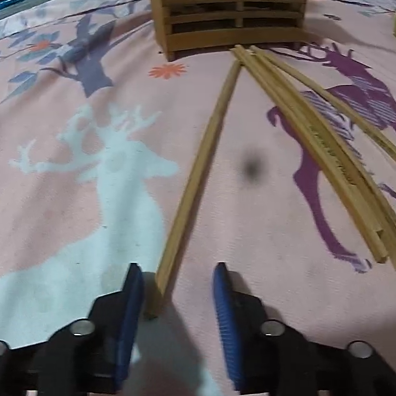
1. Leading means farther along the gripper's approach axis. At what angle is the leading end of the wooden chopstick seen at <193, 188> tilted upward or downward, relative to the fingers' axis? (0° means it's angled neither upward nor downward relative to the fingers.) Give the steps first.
Ends: upper <235, 60>; lower <150, 316>
Axis, lower to upper (right, down, forward): [0.25, -0.79, 0.56]
Fingers: [-0.07, -0.26, 0.96]
Result: Up by 40 degrees.
